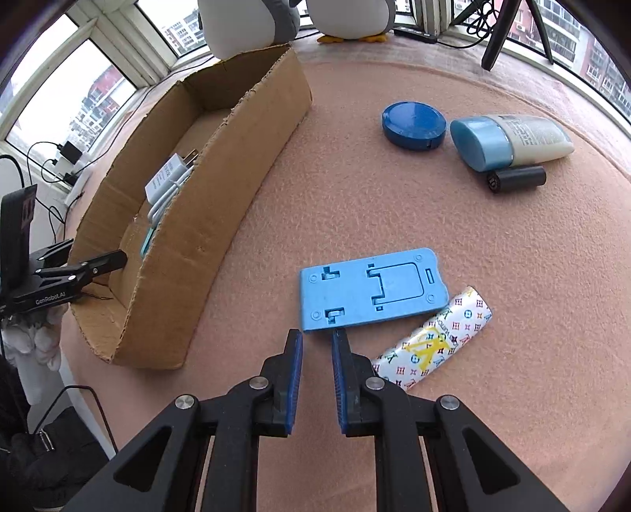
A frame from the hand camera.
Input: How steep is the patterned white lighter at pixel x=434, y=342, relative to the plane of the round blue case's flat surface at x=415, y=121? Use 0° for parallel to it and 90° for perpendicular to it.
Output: 0°
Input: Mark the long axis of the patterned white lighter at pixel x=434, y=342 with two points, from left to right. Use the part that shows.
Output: x=383, y=383 and x=482, y=297
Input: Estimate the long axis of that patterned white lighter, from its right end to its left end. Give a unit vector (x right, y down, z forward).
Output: x=-0.79, y=0.61, z=0.01
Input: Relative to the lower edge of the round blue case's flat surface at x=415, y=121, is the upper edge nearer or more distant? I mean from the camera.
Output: more distant
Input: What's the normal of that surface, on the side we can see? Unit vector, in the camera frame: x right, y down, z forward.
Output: x=-0.25, y=-0.32, z=-0.91
